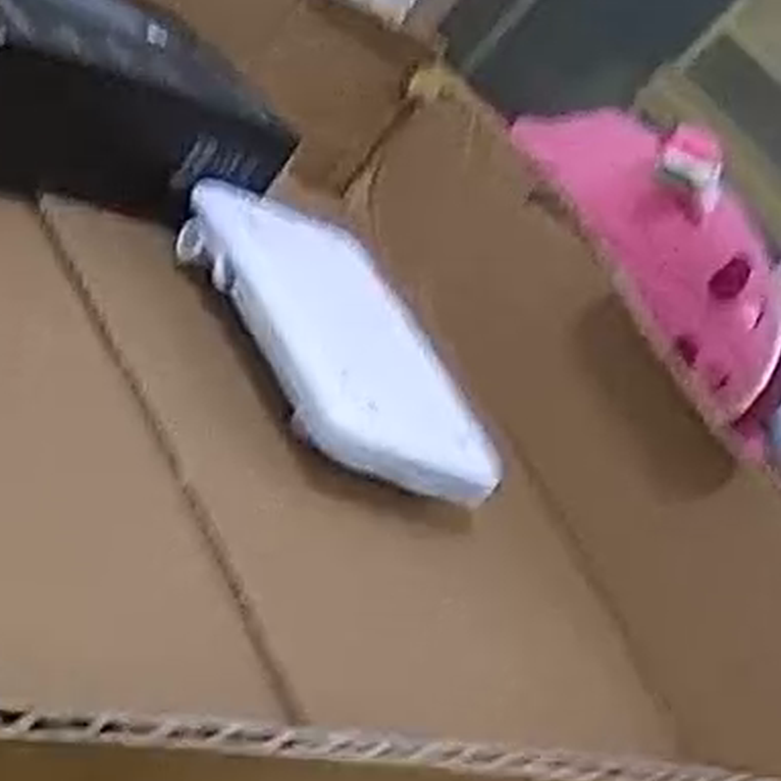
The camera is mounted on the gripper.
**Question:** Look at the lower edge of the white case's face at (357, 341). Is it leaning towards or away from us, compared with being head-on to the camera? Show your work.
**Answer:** Normal (right, down, forward): (0.61, -0.67, -0.42)
Result: Towards.

